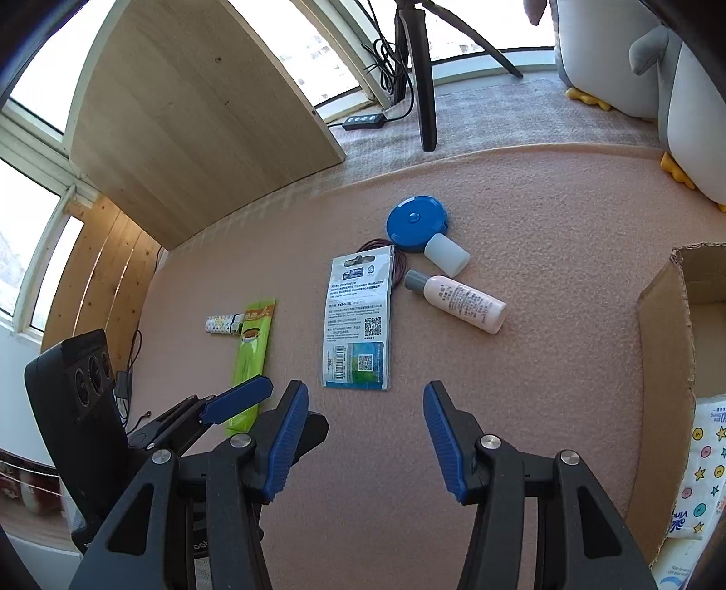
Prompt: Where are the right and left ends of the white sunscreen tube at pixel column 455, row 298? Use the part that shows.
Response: column 503, row 322 and column 405, row 276

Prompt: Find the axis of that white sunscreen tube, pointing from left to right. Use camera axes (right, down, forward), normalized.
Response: (0.64, 0.37, -0.67)

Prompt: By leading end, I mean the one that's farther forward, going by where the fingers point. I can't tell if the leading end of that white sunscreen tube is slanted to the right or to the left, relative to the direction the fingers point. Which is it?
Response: To the left.

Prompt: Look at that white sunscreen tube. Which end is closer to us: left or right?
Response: The right end.

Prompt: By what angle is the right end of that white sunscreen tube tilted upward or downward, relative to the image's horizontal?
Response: Downward by 26°.

